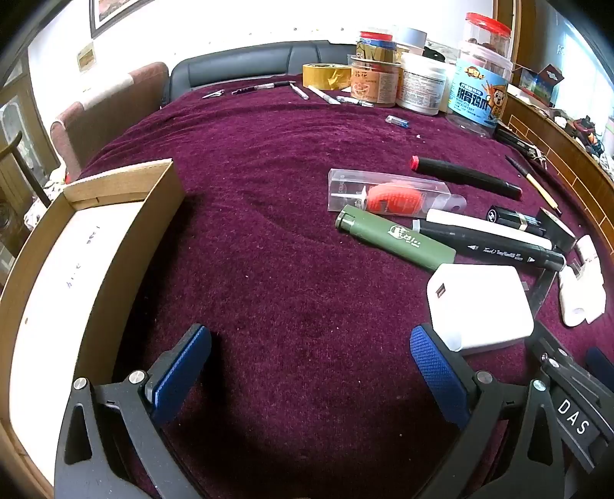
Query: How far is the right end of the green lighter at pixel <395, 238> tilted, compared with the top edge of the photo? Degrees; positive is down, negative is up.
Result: 24
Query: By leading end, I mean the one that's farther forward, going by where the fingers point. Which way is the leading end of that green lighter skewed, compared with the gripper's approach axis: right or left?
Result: Left.
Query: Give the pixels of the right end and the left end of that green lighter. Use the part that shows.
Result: <451, 265> and <338, 214>
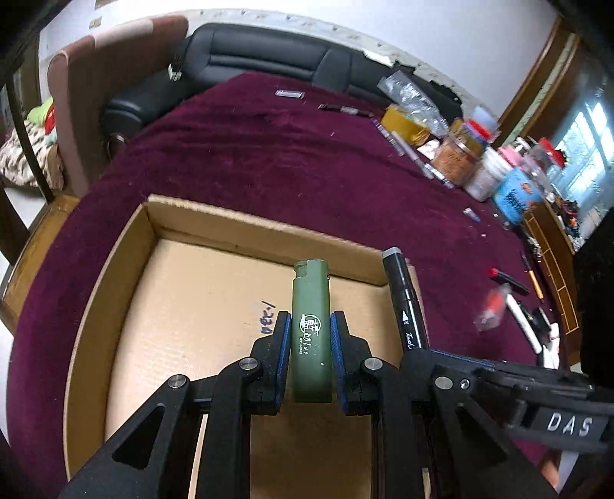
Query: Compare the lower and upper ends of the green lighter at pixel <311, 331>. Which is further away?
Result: The upper end.
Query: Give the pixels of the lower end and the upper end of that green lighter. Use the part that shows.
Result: <312, 403> and <310, 259>
